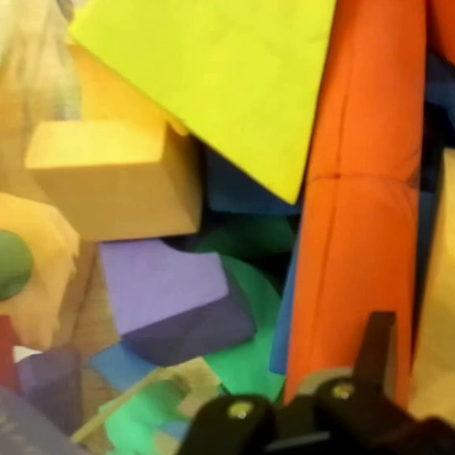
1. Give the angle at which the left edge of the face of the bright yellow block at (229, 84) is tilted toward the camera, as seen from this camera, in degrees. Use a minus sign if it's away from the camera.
8
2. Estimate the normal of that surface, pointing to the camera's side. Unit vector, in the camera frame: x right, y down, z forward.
x=0.12, y=0.19, z=-0.97
